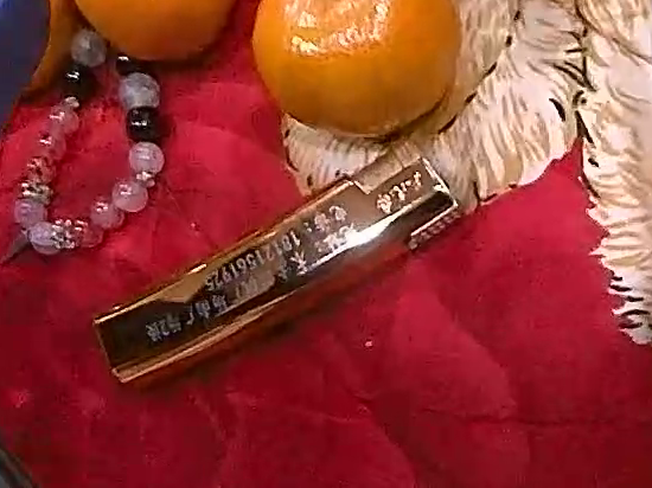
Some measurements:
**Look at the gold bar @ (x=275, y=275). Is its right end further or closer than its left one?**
Closer.

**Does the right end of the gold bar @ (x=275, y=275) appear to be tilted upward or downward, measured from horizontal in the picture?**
Up.

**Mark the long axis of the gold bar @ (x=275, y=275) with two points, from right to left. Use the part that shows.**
(x=437, y=170) and (x=104, y=362)

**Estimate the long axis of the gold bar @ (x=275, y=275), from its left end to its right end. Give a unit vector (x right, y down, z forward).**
[0.80, -0.55, -0.23]

